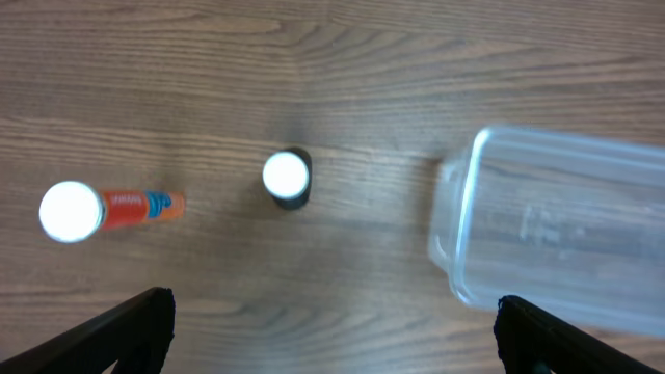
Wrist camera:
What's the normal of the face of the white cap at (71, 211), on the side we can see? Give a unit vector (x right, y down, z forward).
x=0.07, y=0.03, z=-1.00
